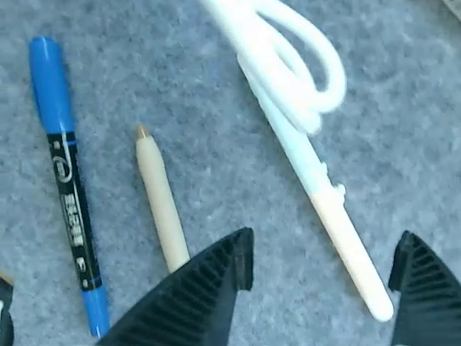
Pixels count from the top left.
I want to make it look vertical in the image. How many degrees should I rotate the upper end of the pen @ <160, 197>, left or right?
Turn it right by 16°

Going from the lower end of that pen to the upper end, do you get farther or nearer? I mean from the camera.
Nearer

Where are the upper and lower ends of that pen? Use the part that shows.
<139, 125> and <181, 269>

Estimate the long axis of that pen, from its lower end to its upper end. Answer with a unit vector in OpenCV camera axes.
x=-0.24, y=-0.96, z=-0.16

